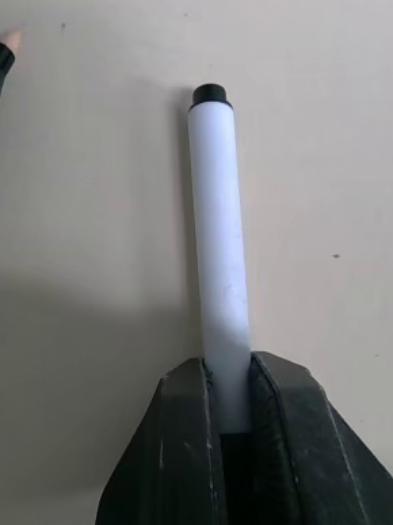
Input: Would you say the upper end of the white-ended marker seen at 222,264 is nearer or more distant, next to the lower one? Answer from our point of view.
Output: More distant
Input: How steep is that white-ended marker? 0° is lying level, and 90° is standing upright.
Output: 2°
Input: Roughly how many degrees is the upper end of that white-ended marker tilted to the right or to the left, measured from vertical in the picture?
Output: To the left by 4°
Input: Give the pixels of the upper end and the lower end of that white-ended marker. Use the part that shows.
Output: 209,84 and 234,433
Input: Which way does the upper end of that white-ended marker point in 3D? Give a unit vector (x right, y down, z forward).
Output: (-0.06, -0.95, 0.31)
